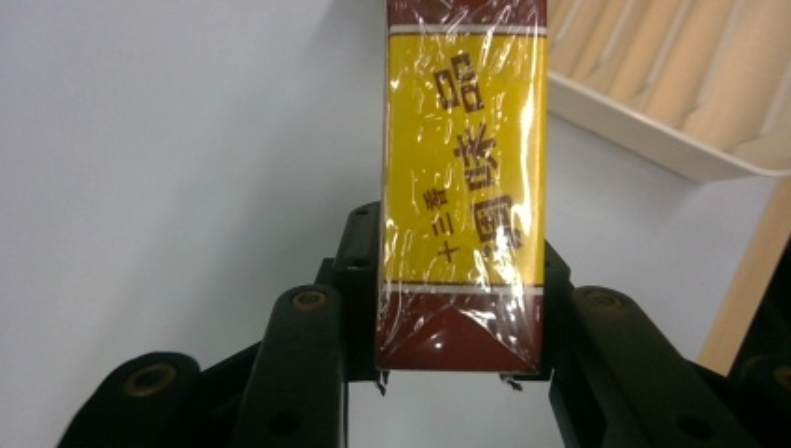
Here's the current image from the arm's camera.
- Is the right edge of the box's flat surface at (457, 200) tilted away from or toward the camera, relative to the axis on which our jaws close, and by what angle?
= Toward by 2°
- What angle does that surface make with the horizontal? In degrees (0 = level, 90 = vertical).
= 6°
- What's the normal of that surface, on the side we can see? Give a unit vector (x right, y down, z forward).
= (-0.04, 0.03, -1.00)
